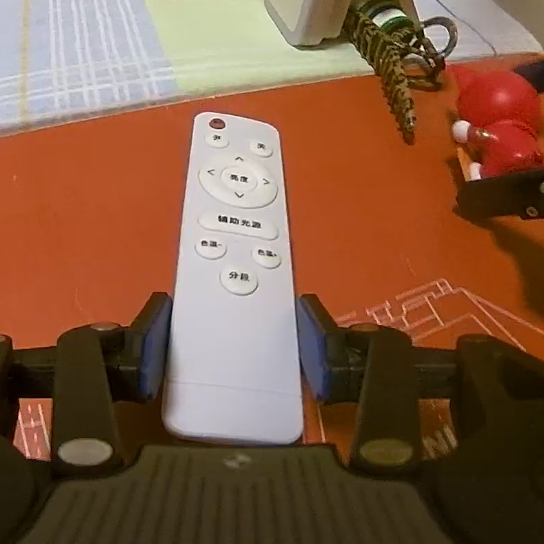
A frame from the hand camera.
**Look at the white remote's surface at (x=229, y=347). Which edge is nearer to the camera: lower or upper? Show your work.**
Normal (right, down, forward): x=0.18, y=-0.61, z=-0.77
Result: the lower edge

